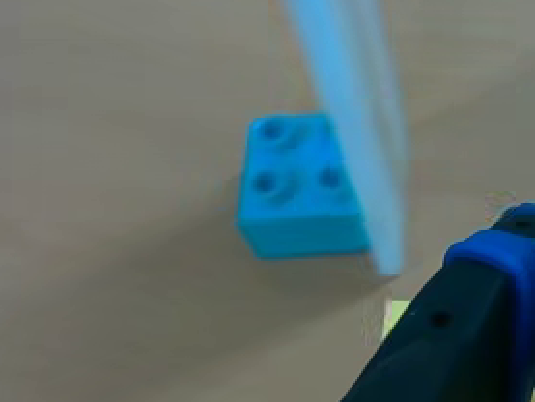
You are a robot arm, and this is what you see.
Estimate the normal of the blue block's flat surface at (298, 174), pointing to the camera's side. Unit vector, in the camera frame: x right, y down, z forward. [-0.24, -0.47, -0.85]
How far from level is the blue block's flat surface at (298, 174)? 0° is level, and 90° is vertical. 3°
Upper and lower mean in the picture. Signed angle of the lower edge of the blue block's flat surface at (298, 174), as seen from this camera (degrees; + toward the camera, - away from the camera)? 31
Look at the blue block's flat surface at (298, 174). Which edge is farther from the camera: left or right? left
